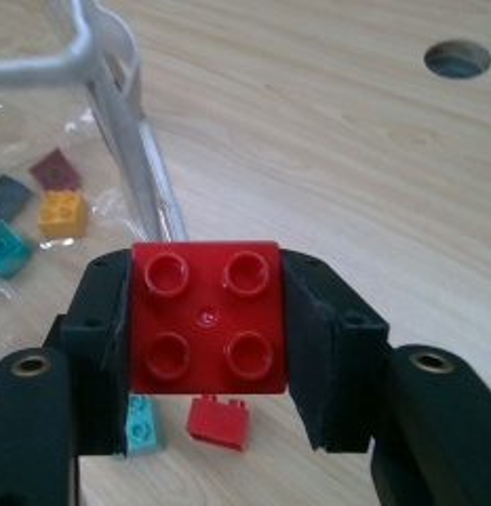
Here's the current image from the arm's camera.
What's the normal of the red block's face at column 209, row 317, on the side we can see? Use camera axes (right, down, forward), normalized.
[0.08, -0.17, -0.98]
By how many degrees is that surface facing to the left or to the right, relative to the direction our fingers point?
7° left.
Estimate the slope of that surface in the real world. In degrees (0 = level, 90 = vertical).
21°.
